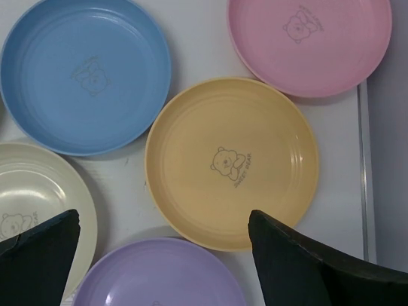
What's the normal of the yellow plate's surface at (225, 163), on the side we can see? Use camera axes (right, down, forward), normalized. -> [0.13, -0.14, -0.98]
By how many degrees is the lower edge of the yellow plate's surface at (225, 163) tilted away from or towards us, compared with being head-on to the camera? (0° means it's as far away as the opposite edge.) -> 6 degrees towards
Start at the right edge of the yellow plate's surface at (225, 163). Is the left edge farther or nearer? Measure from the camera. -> nearer
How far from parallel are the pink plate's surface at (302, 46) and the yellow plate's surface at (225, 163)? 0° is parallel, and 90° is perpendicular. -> 3 degrees
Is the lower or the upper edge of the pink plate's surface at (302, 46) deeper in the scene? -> upper
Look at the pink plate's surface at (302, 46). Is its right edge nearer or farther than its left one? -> farther
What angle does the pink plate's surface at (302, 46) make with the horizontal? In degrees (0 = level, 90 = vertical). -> 2 degrees
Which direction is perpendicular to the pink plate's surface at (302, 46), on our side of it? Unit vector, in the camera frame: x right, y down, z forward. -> [0.11, -0.18, -0.98]
